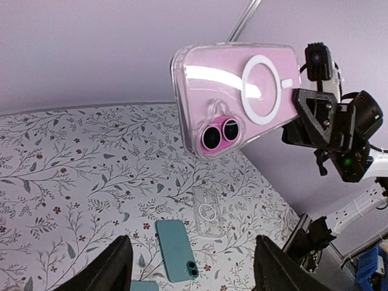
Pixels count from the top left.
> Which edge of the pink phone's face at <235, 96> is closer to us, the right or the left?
the left edge
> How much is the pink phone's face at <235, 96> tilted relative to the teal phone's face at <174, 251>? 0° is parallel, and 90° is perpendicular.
51 deg
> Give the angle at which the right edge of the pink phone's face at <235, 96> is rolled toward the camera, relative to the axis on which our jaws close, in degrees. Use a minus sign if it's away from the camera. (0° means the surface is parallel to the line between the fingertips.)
-34
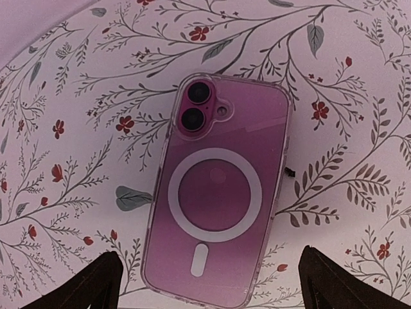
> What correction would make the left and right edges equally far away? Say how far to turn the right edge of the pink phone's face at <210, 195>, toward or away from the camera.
turn it 8 deg away from the camera
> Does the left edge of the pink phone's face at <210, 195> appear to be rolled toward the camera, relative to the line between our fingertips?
no
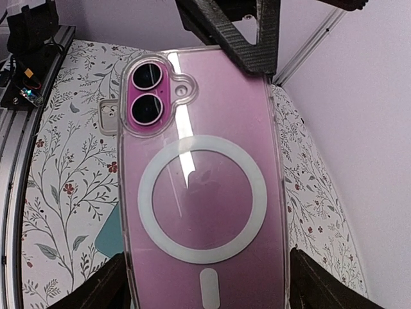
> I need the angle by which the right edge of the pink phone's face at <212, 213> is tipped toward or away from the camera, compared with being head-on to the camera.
4 deg away from the camera
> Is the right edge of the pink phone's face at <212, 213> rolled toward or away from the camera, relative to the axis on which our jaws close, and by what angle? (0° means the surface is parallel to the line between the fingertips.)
4 deg away from the camera
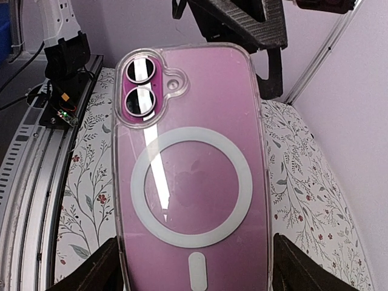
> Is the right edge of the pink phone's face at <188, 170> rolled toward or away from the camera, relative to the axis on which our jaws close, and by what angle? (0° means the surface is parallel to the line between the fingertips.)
1 deg away from the camera
